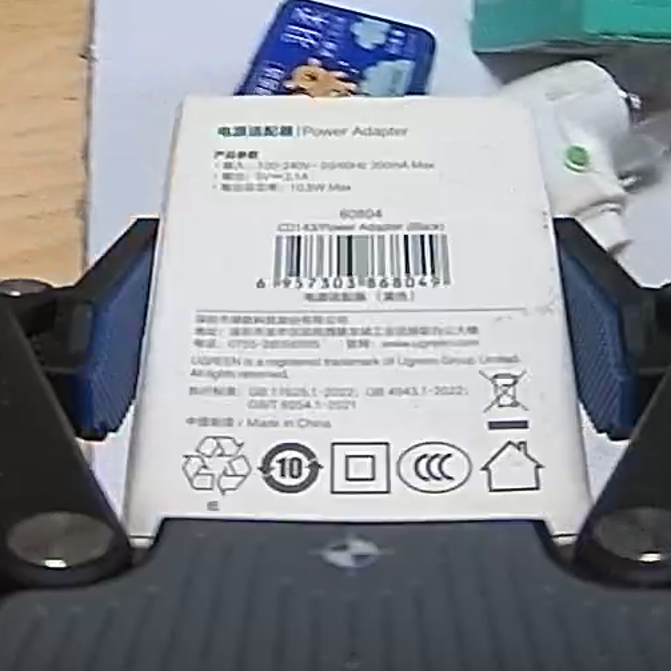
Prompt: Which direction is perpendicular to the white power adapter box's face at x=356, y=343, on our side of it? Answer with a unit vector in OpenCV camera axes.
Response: [-0.03, -0.52, -0.86]

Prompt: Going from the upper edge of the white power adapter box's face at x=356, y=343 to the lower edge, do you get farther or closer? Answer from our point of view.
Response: Closer

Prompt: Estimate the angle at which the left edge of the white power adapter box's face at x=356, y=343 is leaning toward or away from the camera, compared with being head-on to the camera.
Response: Away by 1 degree

